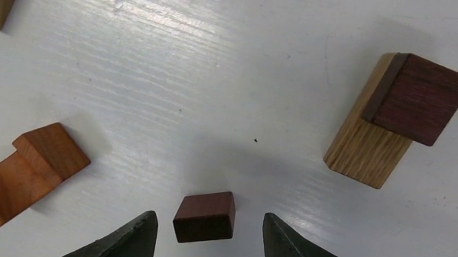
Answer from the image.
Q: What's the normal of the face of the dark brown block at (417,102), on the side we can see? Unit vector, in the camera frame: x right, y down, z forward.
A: [-0.06, 0.20, -0.98]
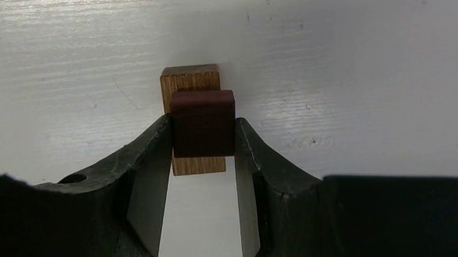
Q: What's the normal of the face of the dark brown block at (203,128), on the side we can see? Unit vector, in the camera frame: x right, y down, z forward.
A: [0.04, 0.44, -0.90]
